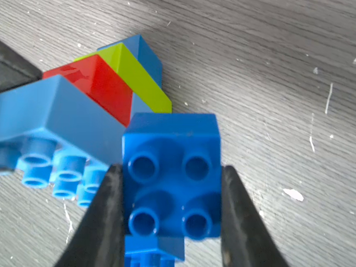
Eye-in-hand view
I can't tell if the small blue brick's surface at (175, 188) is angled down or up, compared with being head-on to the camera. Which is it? down
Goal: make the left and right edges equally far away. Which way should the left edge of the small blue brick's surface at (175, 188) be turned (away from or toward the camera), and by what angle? turn it toward the camera by 6 degrees
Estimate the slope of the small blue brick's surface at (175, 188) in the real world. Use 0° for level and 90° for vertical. 14 degrees
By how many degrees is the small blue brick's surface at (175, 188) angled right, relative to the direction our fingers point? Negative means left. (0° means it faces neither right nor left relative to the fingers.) -4
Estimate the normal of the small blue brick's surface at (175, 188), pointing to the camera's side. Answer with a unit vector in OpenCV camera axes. x=-0.09, y=0.27, z=-0.96
